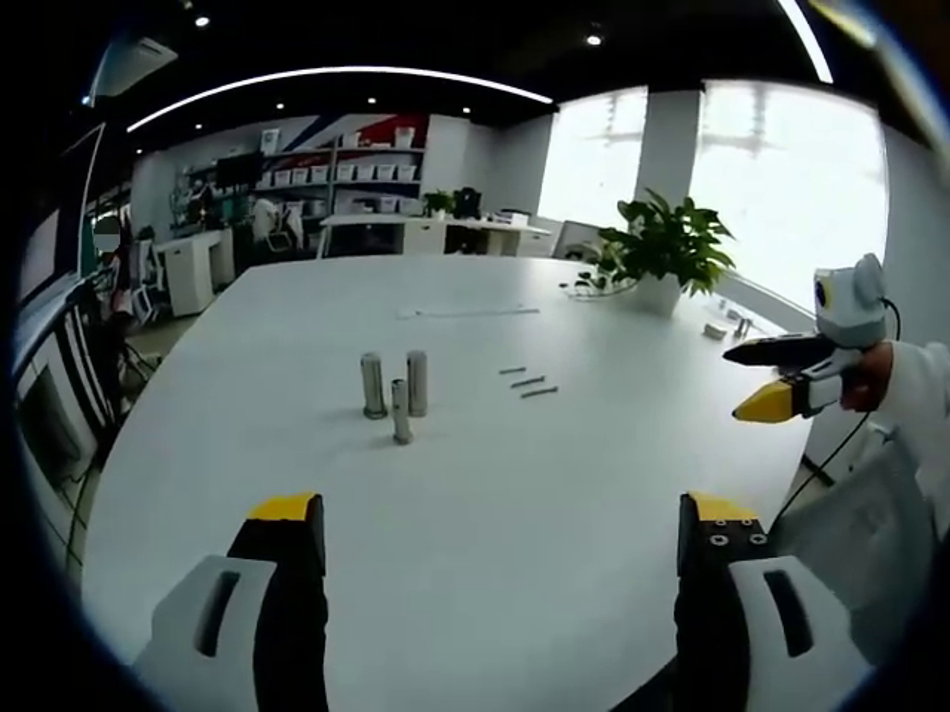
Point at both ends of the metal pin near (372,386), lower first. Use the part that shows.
(376,419) and (370,353)

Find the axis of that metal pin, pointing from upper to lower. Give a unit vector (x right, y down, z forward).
[-0.08, 0.91, 0.41]

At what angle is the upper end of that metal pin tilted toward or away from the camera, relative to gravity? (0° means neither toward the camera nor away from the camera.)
4° away.

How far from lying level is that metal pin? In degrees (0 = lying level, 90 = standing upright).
86°.

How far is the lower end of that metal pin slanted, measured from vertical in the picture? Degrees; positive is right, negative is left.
5

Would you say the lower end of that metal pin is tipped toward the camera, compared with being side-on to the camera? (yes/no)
No.

